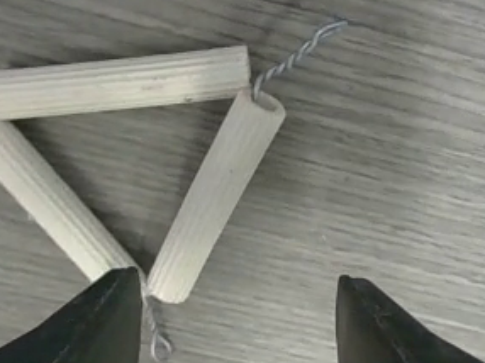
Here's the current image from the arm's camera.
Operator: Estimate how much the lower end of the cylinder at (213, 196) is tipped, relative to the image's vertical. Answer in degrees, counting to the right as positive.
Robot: -27
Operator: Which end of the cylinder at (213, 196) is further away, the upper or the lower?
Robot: Lower
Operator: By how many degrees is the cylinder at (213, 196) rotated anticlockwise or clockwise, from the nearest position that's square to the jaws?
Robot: 26° clockwise
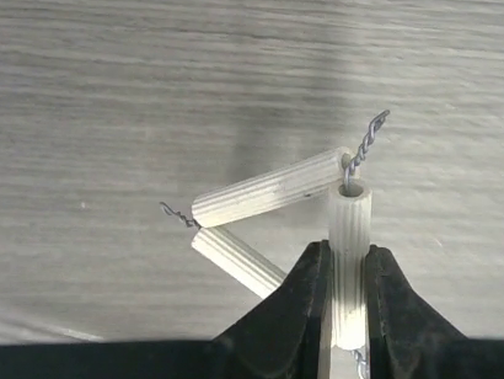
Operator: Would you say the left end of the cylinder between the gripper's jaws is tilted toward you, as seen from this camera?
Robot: No
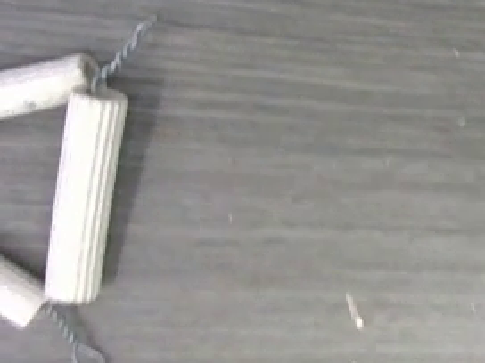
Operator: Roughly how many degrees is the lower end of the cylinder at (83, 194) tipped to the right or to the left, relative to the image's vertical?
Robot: 7° left
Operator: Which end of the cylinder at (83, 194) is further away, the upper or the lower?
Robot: Lower
